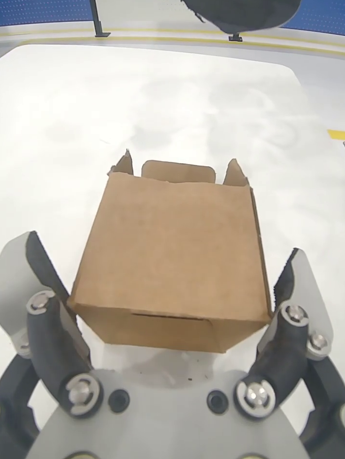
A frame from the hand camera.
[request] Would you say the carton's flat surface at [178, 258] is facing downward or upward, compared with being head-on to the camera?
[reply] Up
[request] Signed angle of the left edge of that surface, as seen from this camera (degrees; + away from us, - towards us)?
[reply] -4
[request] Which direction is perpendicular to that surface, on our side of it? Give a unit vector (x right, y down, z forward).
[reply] x=0.04, y=-0.59, z=-0.80
